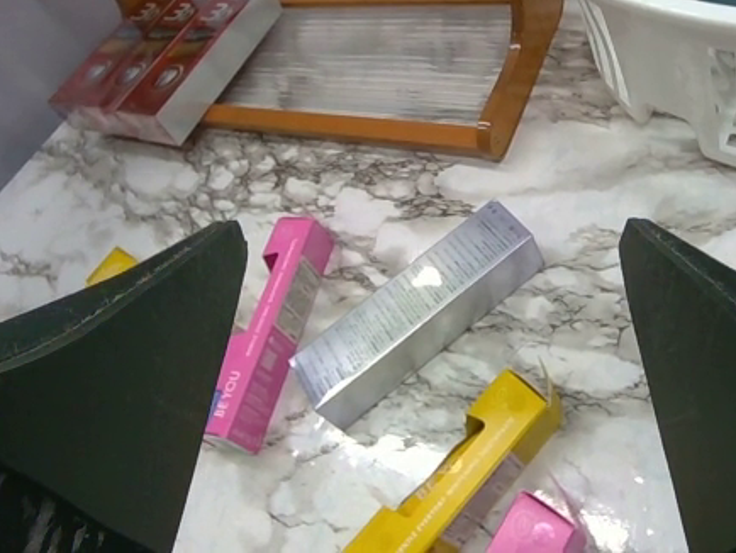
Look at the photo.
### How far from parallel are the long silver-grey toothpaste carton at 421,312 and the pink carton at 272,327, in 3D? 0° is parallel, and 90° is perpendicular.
43°

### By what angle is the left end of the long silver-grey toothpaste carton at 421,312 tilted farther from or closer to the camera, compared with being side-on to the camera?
0°

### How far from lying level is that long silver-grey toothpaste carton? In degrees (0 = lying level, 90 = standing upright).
1°

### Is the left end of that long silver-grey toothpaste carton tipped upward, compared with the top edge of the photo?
no

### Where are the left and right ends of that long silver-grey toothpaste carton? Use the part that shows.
309,401 and 525,227

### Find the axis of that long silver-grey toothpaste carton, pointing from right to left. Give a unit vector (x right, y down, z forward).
x=-0.79, y=0.61, z=0.03

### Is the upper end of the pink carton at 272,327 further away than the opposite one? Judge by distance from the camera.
yes

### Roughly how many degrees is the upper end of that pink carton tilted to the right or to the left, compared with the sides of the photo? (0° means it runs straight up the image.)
to the right by 21°

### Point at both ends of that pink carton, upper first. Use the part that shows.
313,220 and 228,446

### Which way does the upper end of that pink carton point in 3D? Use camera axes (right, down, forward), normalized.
x=0.26, y=-0.88, z=0.39

